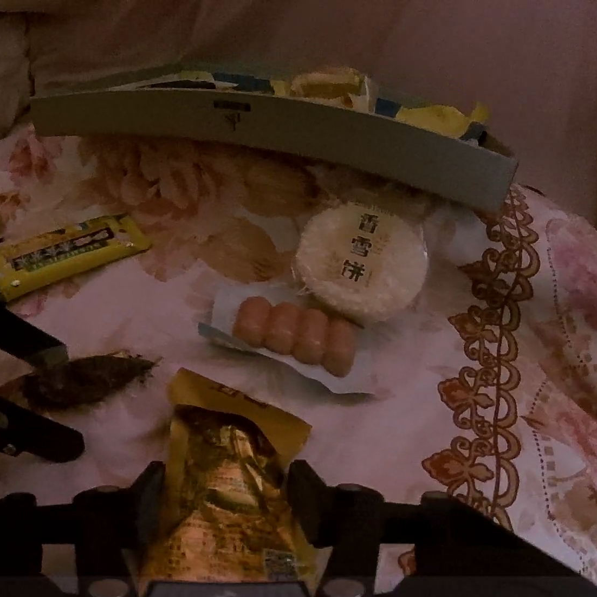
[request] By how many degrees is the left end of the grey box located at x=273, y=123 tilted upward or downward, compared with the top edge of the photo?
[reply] Up by 9°.
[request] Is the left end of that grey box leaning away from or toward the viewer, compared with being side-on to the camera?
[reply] Away.
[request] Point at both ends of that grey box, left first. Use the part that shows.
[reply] x=27, y=117 and x=509, y=193
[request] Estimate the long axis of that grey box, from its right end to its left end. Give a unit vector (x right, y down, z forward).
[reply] (-0.95, -0.29, 0.14)
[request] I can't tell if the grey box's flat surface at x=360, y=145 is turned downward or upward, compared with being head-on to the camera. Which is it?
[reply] Down.
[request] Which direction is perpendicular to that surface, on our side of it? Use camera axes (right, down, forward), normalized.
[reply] (-0.28, 0.59, -0.76)
